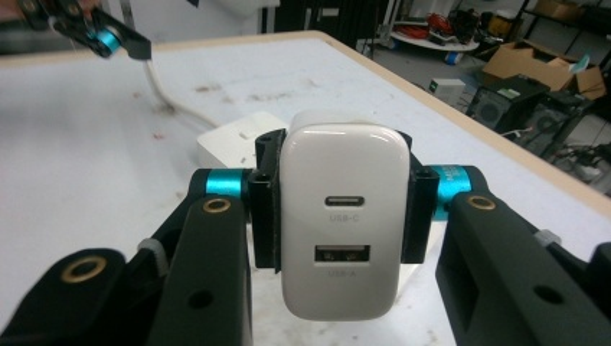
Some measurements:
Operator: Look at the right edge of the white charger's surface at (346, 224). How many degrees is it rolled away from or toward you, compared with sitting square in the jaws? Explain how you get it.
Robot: Normal (right, down, forward): [-0.02, 0.24, -0.97]
Line between the fingertips: [1.00, 0.01, 0.01]
Result: 2 degrees toward me
